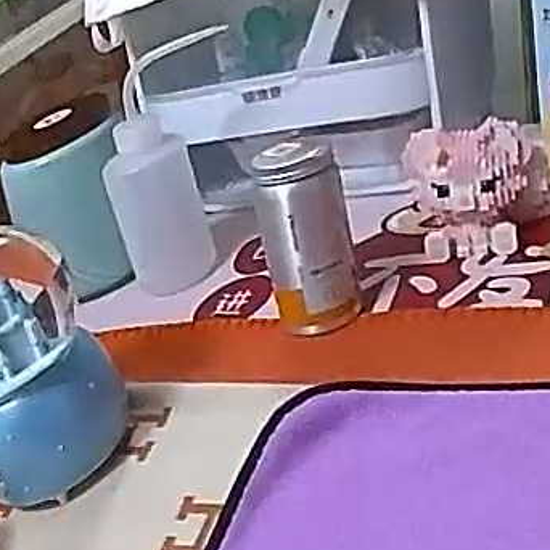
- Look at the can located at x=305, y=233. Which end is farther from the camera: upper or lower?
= Lower
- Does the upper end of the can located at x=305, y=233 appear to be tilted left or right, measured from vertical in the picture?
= Left
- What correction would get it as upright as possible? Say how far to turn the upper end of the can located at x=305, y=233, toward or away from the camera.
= Turn it 5 degrees toward the camera
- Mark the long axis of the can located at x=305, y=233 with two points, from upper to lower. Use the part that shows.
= x=288, y=136 and x=325, y=331
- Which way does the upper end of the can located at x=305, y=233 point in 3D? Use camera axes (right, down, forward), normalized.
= (-0.24, -0.90, -0.37)
